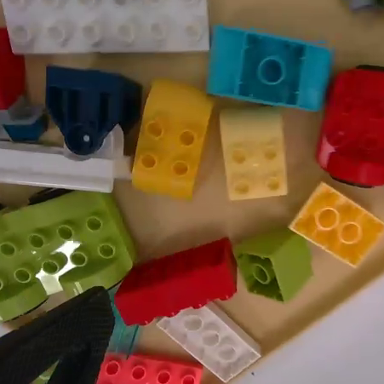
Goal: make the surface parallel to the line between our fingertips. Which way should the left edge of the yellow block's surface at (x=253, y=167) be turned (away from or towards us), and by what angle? Turn it away from us by 5°
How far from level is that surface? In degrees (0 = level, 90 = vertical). 5°
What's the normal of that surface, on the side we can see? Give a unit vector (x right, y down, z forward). x=-0.14, y=0.21, z=-0.97
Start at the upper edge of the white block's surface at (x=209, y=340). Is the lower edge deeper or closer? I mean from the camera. Deeper
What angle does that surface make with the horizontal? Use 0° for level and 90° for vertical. 1°
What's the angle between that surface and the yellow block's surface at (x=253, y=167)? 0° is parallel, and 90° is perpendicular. 6°
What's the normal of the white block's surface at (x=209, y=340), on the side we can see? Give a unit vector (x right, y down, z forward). x=-0.15, y=0.31, z=-0.94
